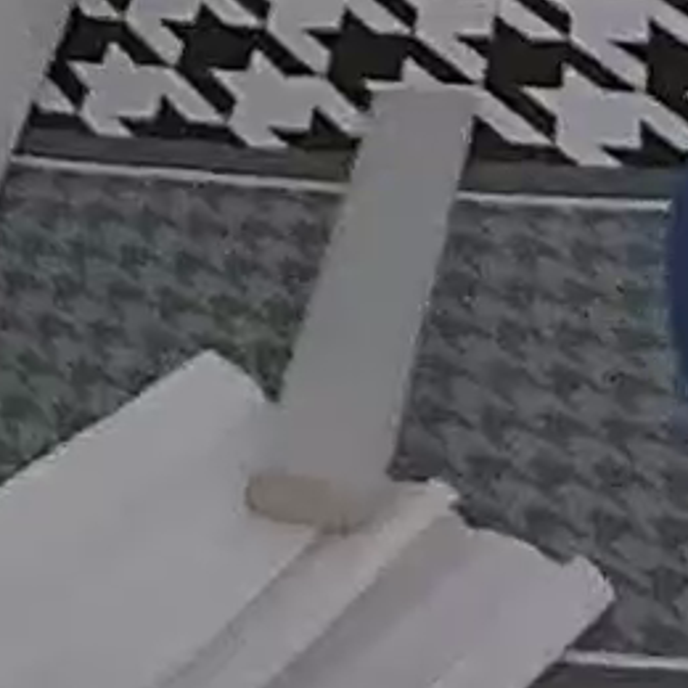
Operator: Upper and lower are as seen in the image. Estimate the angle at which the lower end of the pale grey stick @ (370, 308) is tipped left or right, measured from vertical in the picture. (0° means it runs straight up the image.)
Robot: 16° left
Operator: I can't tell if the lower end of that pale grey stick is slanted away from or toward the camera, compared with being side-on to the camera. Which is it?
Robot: toward the camera
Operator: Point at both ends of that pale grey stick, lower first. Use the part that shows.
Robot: (303, 529) and (433, 84)
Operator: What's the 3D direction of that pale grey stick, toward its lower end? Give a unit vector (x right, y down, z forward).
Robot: (-0.21, 0.74, -0.64)
